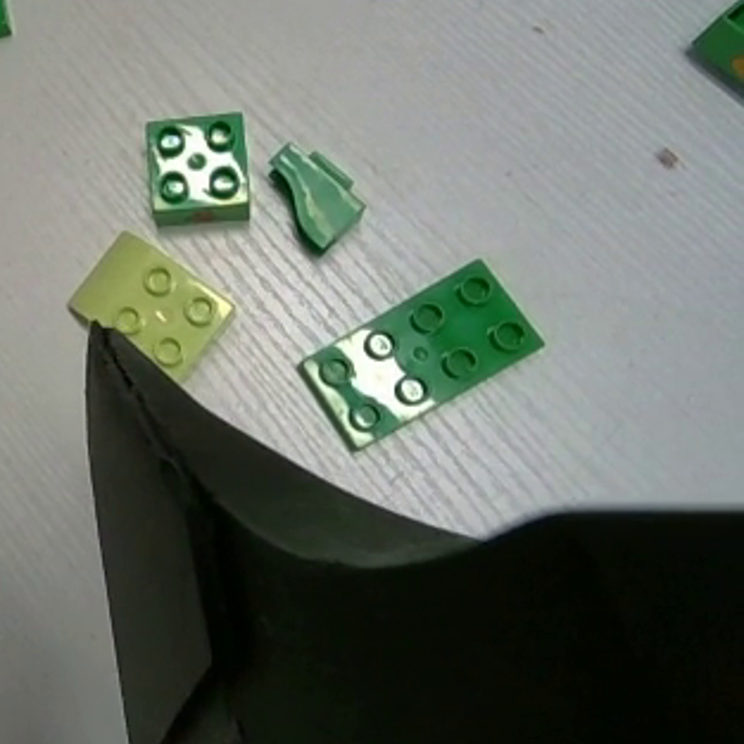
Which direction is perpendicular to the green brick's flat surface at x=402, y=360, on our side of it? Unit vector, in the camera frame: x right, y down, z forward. (0.10, -0.08, -0.99)
